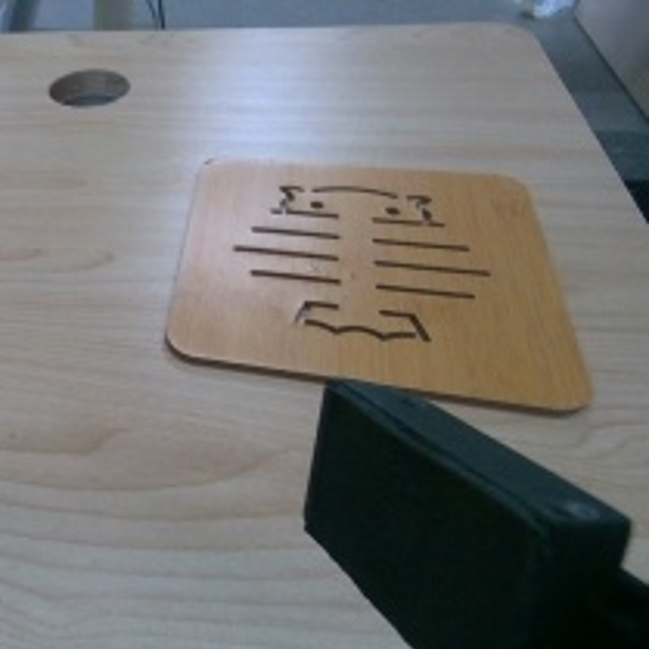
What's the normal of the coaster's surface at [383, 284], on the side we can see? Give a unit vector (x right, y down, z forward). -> (0.21, -0.71, -0.67)
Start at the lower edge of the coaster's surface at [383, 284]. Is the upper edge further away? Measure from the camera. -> yes
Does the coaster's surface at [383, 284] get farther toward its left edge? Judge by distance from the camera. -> no
